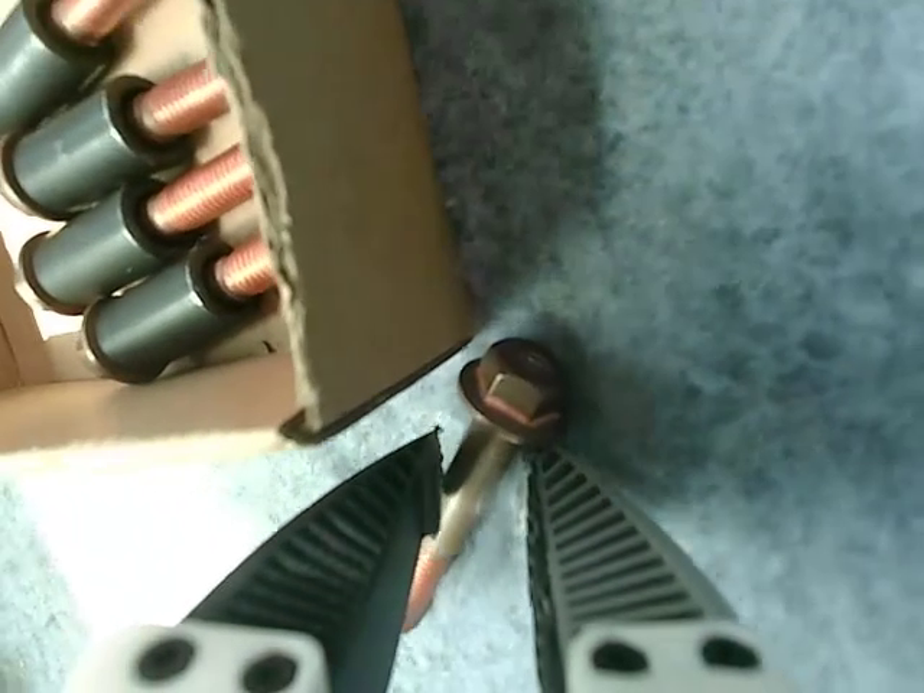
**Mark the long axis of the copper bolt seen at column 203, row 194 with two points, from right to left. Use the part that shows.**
column 252, row 166 and column 152, row 223

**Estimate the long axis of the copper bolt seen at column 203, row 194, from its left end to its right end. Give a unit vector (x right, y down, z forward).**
[0.85, -0.30, -0.42]

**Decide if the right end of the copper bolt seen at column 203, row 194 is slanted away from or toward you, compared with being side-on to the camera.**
toward

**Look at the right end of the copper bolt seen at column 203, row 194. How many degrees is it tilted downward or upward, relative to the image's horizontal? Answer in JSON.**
{"direction": "up", "degrees": 30}

